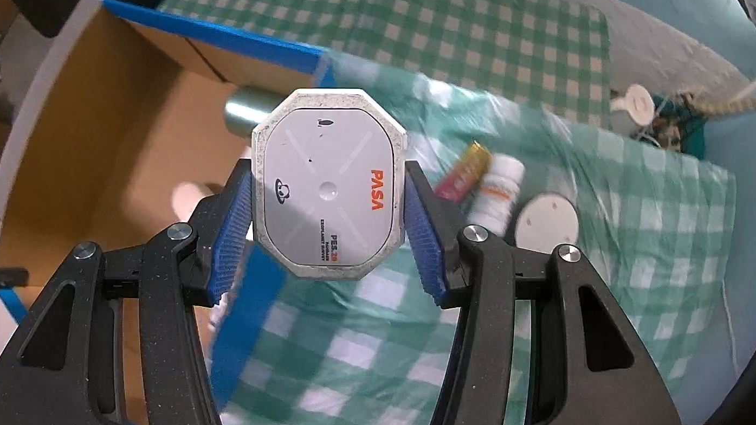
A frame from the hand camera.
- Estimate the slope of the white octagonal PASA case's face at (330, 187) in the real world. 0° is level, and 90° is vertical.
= 13 degrees
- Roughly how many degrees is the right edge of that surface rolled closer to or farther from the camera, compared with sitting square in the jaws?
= 3 degrees closer to the camera
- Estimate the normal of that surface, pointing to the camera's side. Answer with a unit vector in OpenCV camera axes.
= (0.10, 0.15, -0.98)
